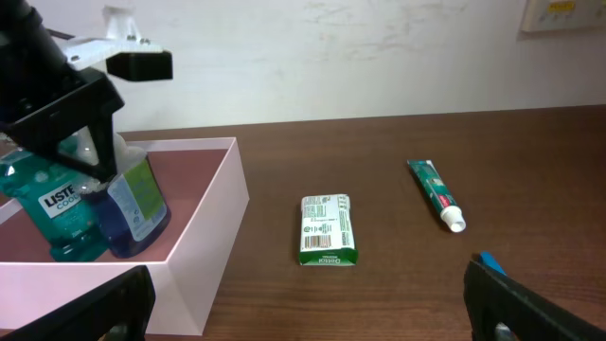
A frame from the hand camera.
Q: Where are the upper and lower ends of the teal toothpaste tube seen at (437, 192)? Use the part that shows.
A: (416, 156) and (460, 231)
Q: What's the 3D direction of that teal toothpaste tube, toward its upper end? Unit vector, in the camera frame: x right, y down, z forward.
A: [0.04, -0.51, 0.86]
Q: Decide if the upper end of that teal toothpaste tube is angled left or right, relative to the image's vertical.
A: left
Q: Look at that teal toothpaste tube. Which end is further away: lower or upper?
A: the upper end
